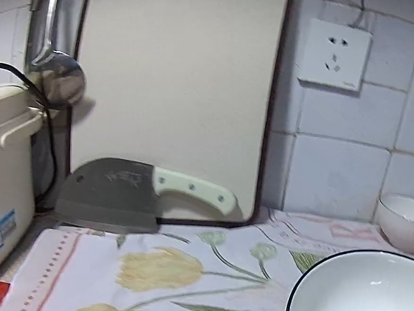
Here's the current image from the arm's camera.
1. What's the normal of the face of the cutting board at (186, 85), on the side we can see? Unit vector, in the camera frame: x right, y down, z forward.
[-0.09, 0.12, -0.99]
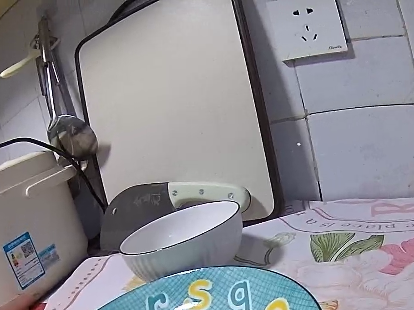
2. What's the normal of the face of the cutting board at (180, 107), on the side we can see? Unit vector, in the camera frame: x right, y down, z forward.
[-0.44, 0.04, -0.90]
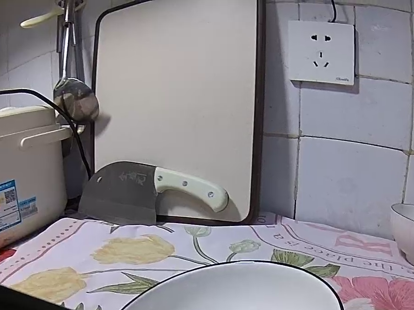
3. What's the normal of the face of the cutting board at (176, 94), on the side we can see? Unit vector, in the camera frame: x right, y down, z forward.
[-0.41, -0.03, -0.91]
